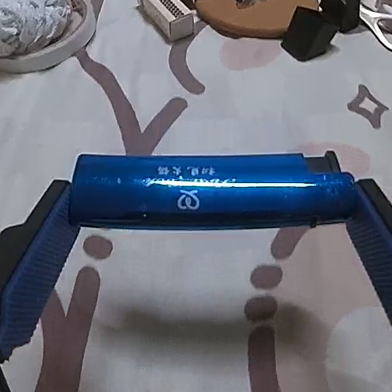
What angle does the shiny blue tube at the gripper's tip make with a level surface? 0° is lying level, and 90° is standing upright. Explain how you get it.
Ends: right (x=357, y=191); left (x=70, y=189)
Axis, left to right (right, down, forward): (1.00, 0.01, -0.01)
Up: (0.01, -0.49, -0.87)
Result: 1°
